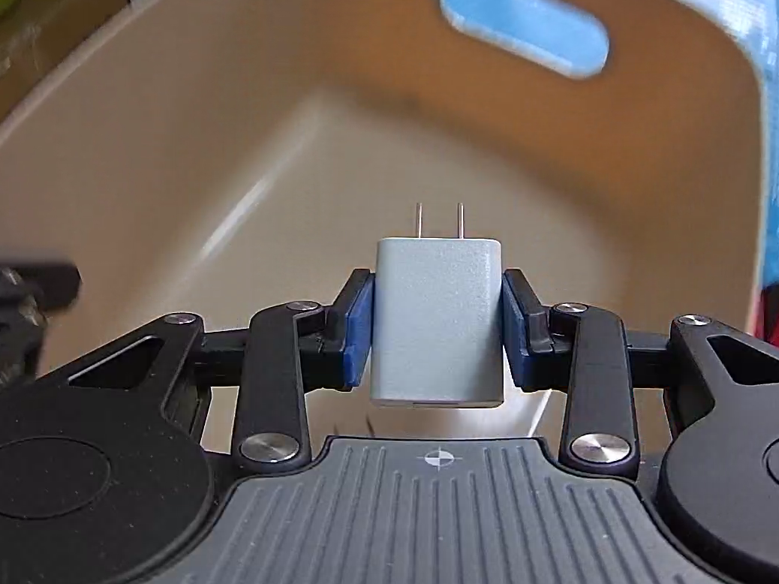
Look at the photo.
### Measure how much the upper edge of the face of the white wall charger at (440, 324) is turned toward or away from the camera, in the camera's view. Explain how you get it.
Normal (right, down, forward): [-0.11, -0.27, -0.96]
Result: Away by 12°.

